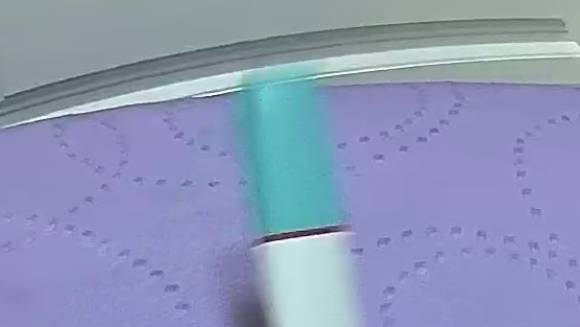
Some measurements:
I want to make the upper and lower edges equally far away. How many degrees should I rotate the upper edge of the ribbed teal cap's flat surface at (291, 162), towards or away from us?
Turn it 16° towards us.
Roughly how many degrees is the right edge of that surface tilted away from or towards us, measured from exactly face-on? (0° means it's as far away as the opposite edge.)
7° away from us.
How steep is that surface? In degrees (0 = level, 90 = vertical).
42°.
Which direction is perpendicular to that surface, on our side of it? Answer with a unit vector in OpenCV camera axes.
[0.11, -0.27, -0.96]
